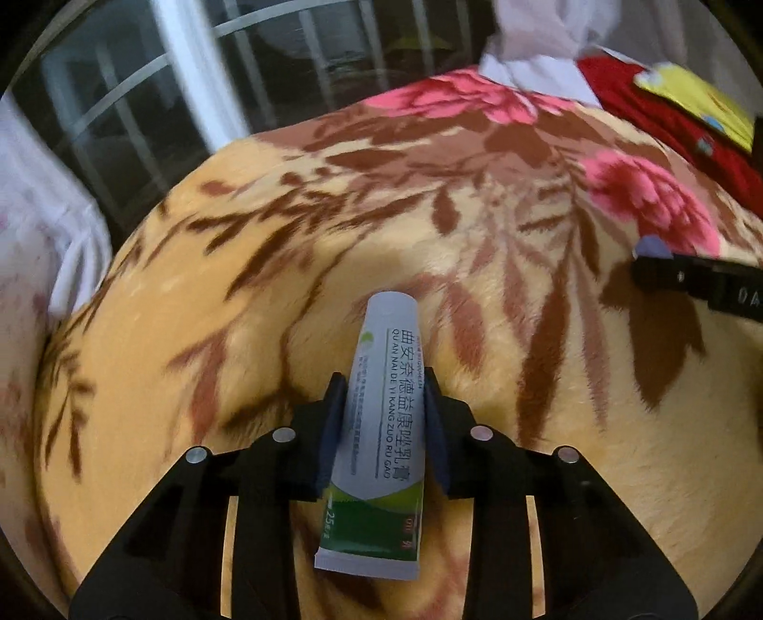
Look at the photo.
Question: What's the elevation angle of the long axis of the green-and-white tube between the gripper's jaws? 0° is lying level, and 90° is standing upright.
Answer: 6°

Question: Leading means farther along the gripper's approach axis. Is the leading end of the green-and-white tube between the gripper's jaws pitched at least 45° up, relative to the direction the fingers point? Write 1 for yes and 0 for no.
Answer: 0

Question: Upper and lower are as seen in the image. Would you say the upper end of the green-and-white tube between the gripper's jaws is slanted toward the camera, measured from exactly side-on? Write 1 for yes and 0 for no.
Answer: 0

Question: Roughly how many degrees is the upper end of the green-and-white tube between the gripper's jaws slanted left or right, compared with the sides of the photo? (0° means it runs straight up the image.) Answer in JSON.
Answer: {"direction": "right", "degrees": 5}

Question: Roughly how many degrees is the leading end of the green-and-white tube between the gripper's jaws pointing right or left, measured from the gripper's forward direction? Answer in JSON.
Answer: {"direction": "right", "degrees": 6}

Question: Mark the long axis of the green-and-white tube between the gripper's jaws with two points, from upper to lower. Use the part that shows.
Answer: x=395, y=292 and x=369, y=577

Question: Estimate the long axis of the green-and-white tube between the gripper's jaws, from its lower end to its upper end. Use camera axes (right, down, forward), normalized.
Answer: [0.09, -0.77, 0.64]

